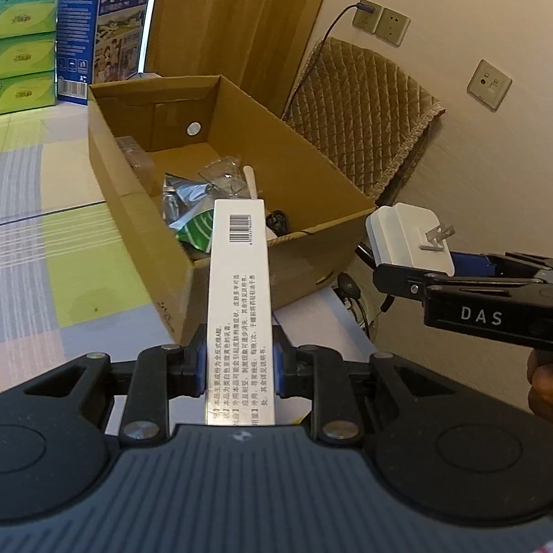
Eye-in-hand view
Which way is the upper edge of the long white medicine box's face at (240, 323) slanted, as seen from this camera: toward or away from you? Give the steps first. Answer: Normal (right, down, forward): (0.08, -0.53, -0.84)
Result: Away from me.
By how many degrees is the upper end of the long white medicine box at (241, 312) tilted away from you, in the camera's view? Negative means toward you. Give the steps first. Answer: Ends: upper (238, 198); lower (243, 425)
Axis, lower to upper (right, down, forward): (-0.08, -0.85, 0.53)
Result: 30
